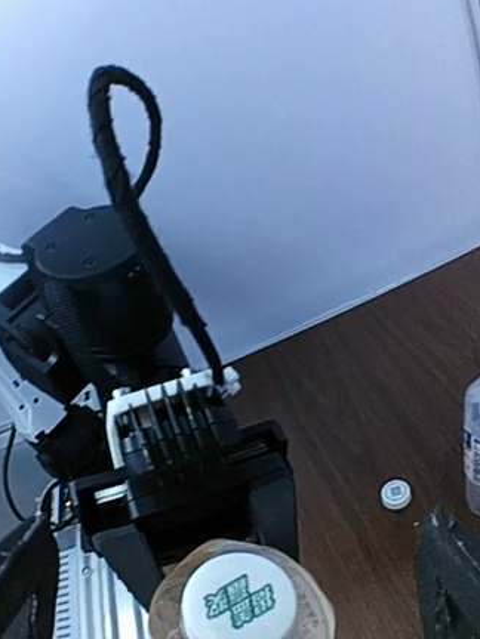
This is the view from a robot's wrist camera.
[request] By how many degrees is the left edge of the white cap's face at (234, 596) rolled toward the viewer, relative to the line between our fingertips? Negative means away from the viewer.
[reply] 1
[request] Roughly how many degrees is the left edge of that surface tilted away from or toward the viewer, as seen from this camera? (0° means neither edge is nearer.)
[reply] 0 degrees
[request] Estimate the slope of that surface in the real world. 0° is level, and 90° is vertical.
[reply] 28 degrees
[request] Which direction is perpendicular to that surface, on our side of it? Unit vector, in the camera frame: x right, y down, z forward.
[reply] x=0.01, y=-0.54, z=-0.84
